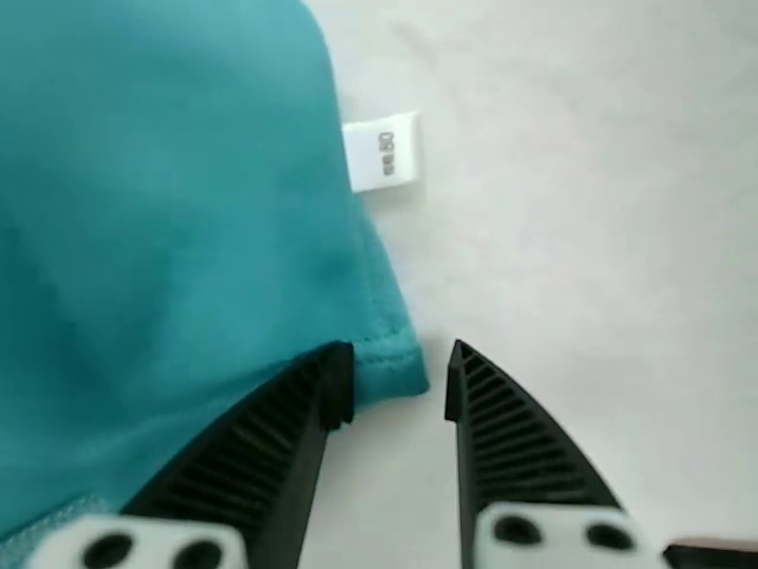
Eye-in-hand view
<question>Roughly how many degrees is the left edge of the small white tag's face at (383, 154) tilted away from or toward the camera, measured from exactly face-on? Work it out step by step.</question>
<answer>Normal (right, down, forward): (-0.05, 0.38, -0.92)
Result: 2 deg away from the camera</answer>
